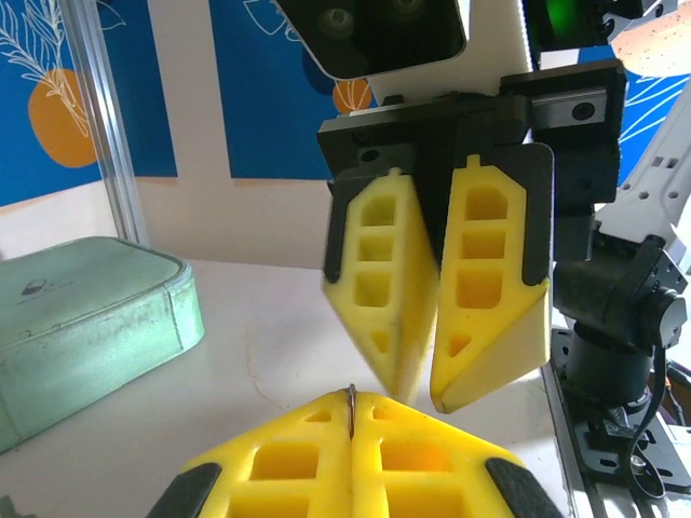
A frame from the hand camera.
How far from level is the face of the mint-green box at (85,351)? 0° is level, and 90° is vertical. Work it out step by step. Normal (right, down, forward): x=0.81, y=0.17, z=-0.56
Up: x=-0.04, y=-0.92, z=-0.38
Result: 88 degrees
